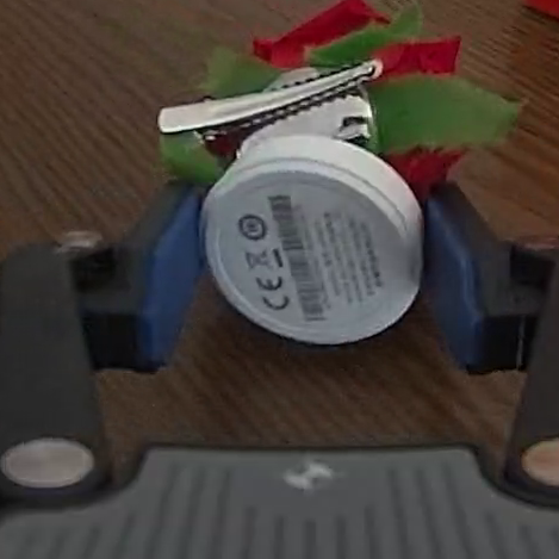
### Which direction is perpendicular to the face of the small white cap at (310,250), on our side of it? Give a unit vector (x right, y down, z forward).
x=-0.26, y=0.64, z=-0.72

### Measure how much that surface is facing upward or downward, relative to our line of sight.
Down by 40 deg.

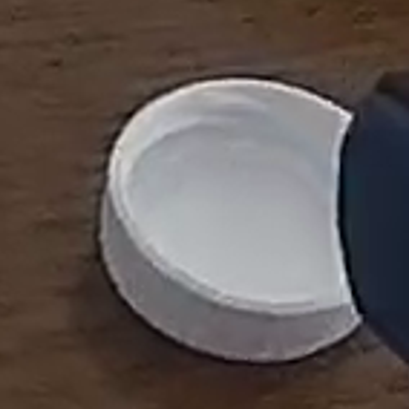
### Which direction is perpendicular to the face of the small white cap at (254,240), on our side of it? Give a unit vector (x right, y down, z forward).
x=0.36, y=-0.64, z=-0.68

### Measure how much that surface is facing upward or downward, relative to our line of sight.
Up by 43 deg.

